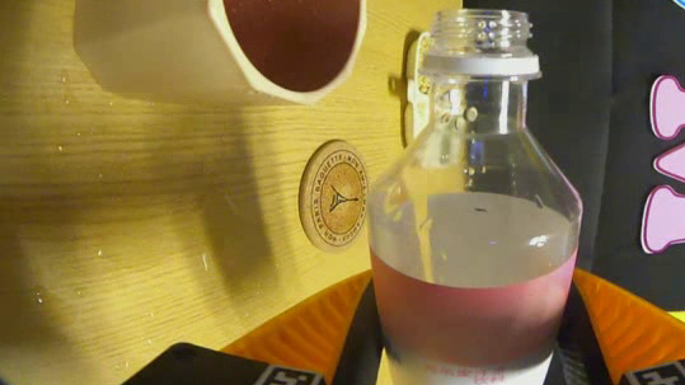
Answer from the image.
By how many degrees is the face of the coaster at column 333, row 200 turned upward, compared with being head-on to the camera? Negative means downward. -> -6
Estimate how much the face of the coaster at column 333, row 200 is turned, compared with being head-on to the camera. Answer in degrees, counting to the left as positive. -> -51
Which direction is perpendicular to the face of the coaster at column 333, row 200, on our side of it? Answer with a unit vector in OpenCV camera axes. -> [0.79, 0.05, -0.61]
